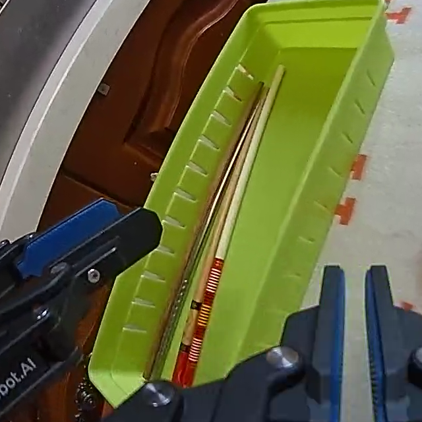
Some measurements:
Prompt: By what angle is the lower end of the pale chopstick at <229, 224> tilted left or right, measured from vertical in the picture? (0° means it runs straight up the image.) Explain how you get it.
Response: Ends: lower <188, 385>; upper <282, 65>
Result: left by 16 deg

